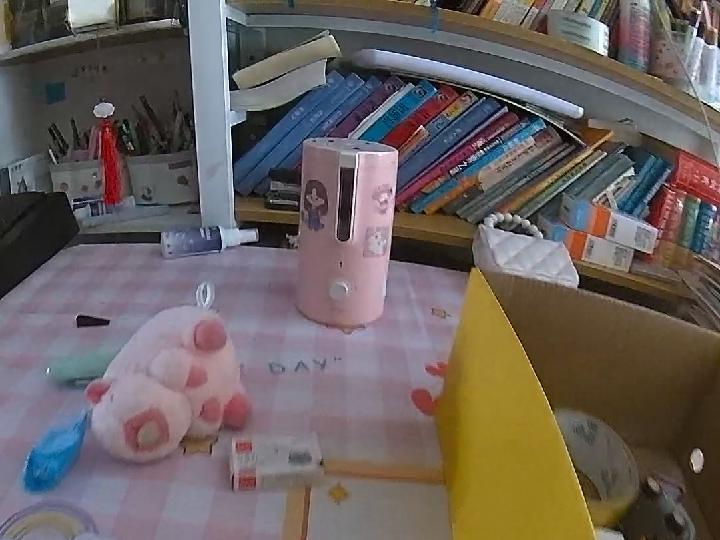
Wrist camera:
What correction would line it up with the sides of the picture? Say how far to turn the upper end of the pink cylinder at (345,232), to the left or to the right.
turn it 3° left
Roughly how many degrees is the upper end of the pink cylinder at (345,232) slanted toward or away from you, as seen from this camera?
18° toward
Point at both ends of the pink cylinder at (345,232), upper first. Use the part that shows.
(348,138) and (339,327)
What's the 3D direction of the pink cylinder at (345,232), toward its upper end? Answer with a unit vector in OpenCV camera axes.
x=0.09, y=-0.93, z=-0.36
